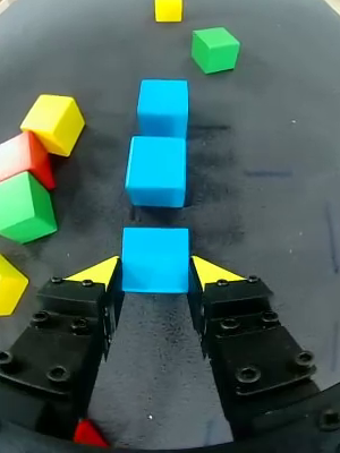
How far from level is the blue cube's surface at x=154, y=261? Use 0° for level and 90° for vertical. 3 degrees
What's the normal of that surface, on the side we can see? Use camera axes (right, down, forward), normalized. (0.04, -0.25, -0.97)
